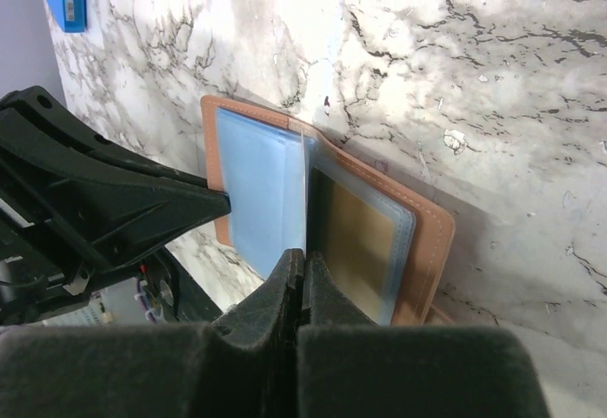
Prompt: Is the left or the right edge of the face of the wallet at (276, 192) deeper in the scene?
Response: Left.

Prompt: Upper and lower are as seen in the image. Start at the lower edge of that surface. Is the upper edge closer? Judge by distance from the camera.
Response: Yes.

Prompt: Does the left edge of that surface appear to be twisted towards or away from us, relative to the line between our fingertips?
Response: Away.

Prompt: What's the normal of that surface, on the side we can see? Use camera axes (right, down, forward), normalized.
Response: (-0.73, 0.33, -0.60)

